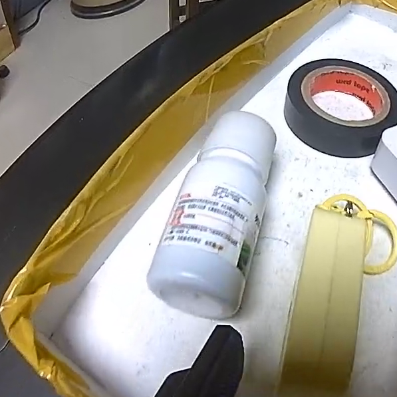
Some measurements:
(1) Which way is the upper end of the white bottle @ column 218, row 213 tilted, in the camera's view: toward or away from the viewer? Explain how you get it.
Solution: Ends: upper column 252, row 113; lower column 190, row 314
Axis, lower to upper (right, down, forward): (0.29, -0.81, 0.52)
Result: away
